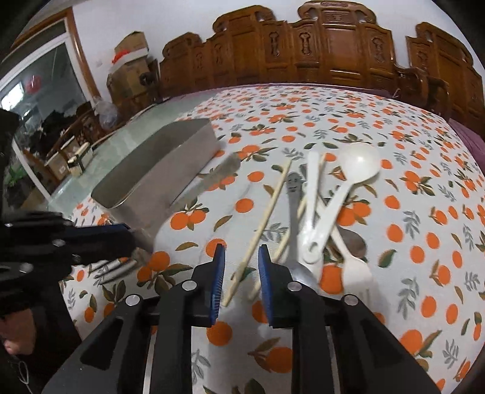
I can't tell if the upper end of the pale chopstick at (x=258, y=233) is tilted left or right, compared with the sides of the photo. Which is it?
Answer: Right.
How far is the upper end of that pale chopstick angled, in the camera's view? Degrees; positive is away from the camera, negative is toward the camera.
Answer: 34
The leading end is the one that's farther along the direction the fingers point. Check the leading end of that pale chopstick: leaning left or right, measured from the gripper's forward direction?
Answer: Right.
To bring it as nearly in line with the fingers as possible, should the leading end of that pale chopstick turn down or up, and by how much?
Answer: Turn it down by 38°.
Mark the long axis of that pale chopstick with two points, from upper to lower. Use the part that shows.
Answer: (x=290, y=159) and (x=223, y=306)
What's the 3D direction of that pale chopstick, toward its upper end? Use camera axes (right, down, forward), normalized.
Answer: (0.41, -0.70, 0.58)
